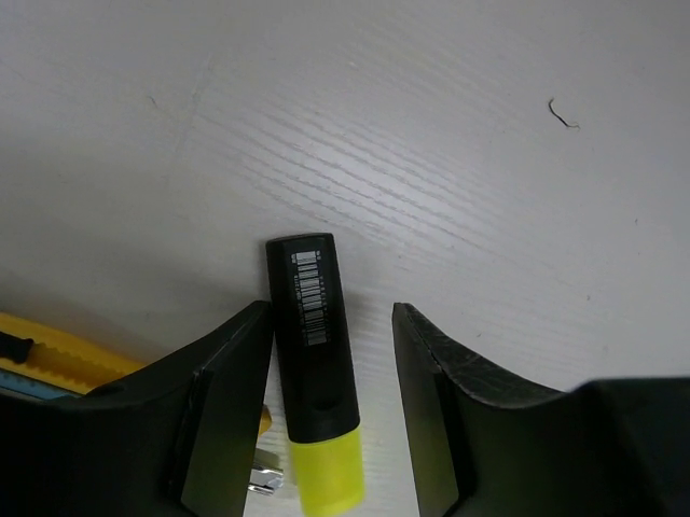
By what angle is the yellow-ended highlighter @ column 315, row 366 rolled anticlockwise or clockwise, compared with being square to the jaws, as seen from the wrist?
Anticlockwise by 8 degrees.
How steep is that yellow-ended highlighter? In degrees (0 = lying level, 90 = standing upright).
2 degrees.
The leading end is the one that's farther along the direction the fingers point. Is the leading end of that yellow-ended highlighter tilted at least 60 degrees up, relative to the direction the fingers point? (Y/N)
N
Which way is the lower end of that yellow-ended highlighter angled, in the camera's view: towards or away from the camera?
Away from the camera.
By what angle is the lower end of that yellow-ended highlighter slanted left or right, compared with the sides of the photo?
Right by 7 degrees.
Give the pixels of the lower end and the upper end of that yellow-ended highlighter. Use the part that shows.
column 335, row 515 and column 299, row 235
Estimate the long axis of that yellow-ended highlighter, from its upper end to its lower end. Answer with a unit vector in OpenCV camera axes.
[0.11, 0.98, 0.15]
